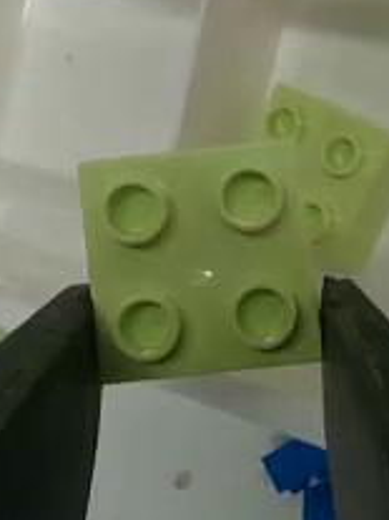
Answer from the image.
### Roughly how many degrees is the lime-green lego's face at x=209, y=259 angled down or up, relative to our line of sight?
4° up

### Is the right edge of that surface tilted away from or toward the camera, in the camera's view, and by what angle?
1° toward the camera

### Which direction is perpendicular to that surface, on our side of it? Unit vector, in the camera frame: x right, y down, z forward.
[-0.03, -0.08, -1.00]

